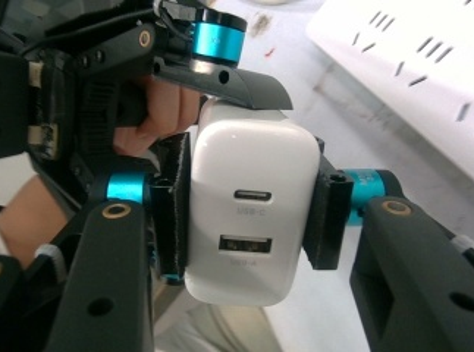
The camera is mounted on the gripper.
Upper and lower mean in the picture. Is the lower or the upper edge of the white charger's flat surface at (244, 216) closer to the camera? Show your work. Normal (right, down, forward): [0.06, 0.30, -0.95]
Result: The upper edge.
